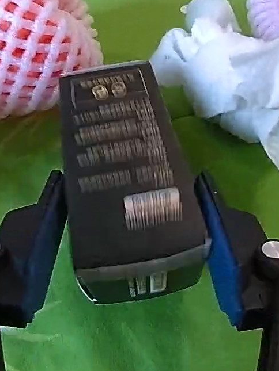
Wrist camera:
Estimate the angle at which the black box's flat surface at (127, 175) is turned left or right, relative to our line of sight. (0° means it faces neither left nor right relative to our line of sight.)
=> 5° left
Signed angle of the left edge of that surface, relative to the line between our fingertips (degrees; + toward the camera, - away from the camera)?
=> -4
